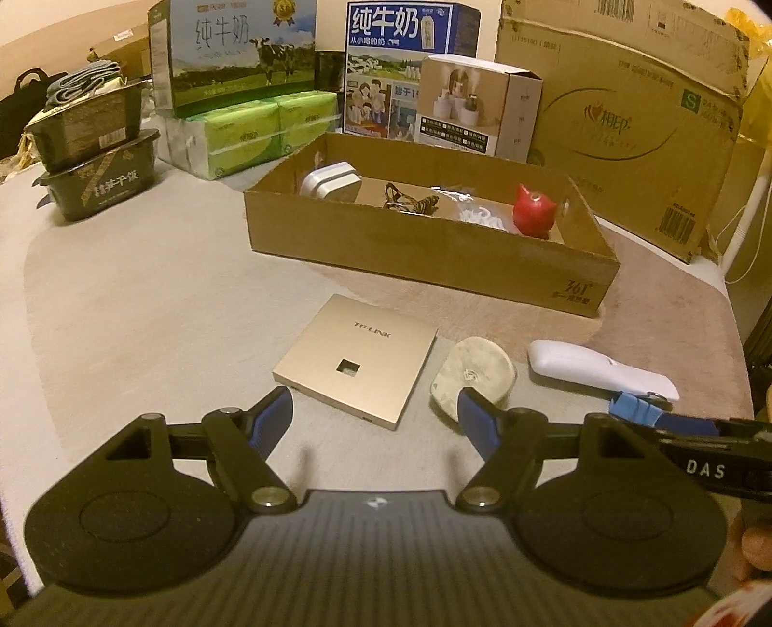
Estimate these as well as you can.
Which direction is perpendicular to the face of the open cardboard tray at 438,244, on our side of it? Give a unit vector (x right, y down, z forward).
[-0.20, 0.68, -0.71]
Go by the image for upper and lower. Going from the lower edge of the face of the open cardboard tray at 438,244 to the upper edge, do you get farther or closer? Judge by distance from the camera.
Closer.
